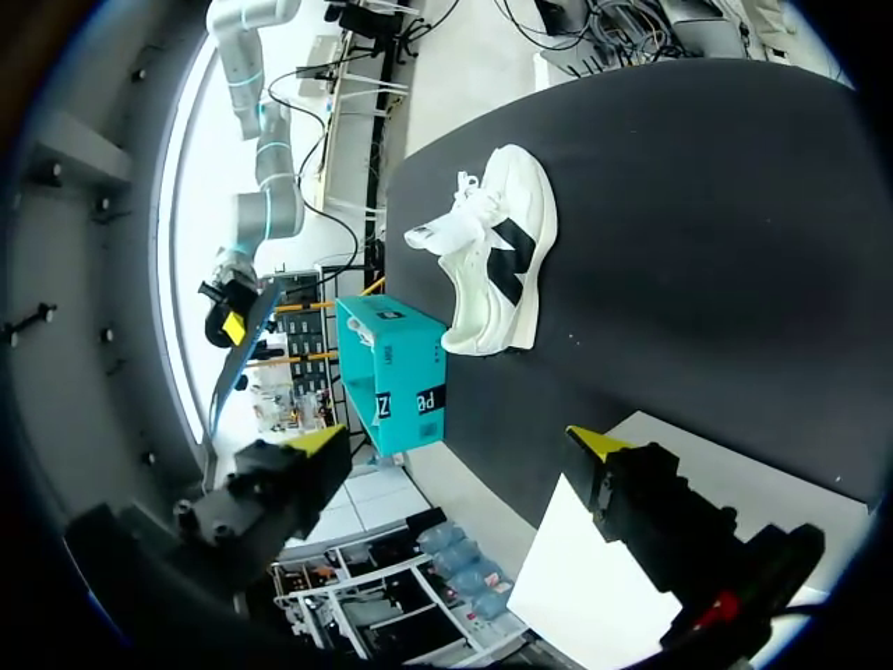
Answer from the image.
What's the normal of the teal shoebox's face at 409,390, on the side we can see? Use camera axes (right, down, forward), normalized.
[0.52, 0.26, -0.81]

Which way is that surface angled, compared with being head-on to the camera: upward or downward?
down

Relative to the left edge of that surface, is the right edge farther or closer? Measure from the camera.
farther

